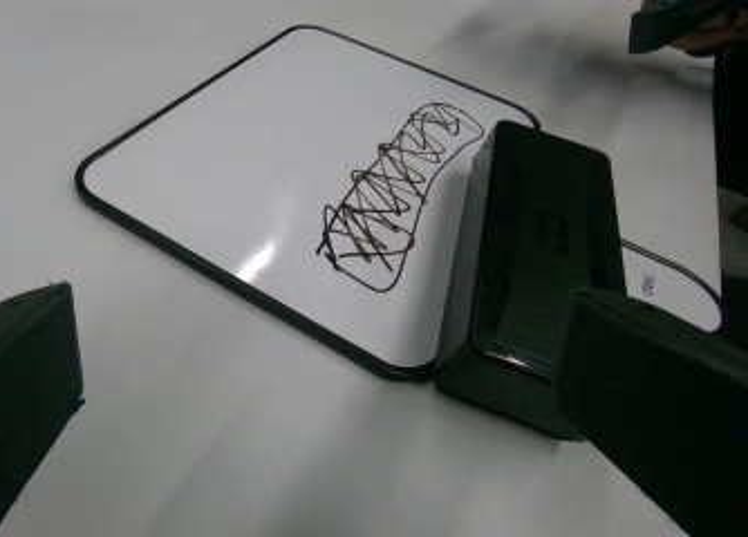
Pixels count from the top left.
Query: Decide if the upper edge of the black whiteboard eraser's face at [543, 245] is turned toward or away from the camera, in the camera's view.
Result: Away from the camera.
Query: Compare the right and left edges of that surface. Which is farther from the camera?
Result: The right edge.
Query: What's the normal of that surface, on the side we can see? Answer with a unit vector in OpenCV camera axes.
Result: [0.27, -0.62, -0.74]
